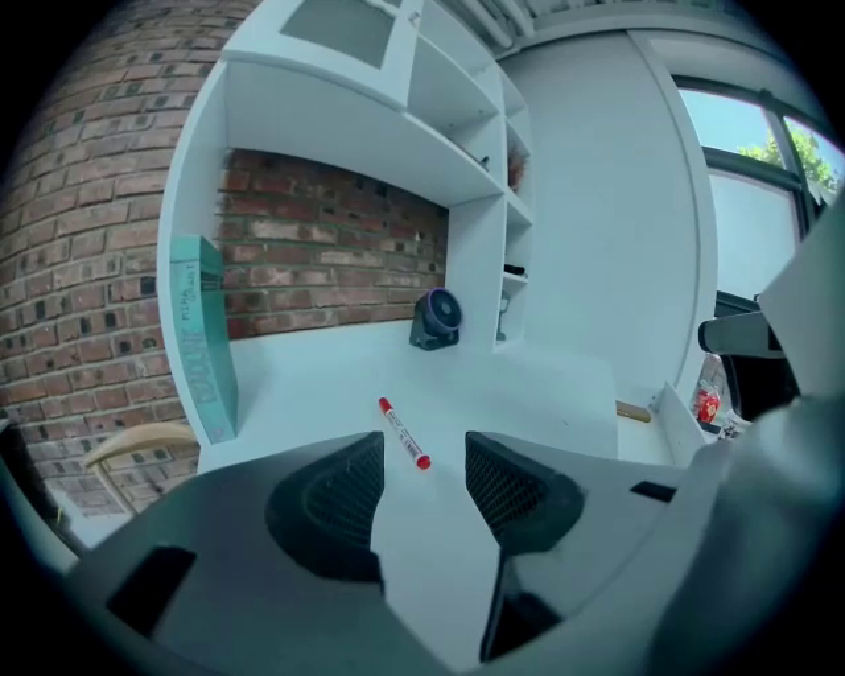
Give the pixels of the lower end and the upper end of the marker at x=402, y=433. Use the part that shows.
x=427, y=469 and x=379, y=398
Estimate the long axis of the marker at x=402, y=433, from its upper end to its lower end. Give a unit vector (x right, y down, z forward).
[0.47, 0.21, -0.85]
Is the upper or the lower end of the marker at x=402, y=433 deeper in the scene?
the upper end
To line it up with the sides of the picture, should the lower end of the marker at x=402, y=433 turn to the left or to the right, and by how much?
turn it to the left by 34 degrees
